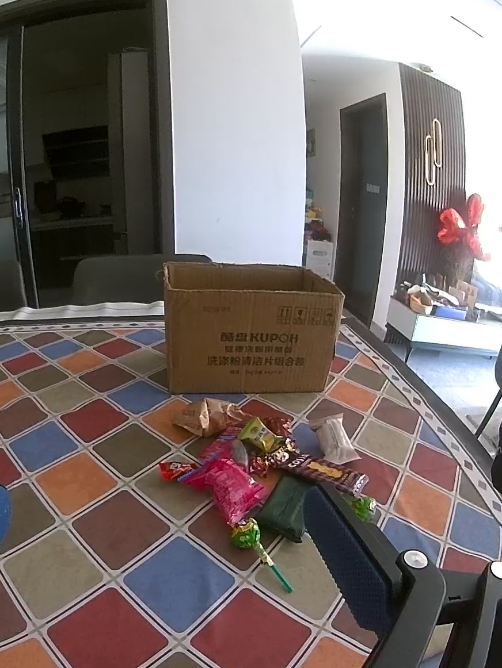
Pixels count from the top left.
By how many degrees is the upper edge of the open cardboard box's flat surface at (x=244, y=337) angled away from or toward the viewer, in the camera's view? Toward the viewer by 26°
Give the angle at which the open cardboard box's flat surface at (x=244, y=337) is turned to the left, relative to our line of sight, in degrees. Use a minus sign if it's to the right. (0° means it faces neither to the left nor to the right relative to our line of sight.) -12
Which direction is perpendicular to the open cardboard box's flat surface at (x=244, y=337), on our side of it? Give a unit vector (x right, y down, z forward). [0.20, 0.43, -0.88]
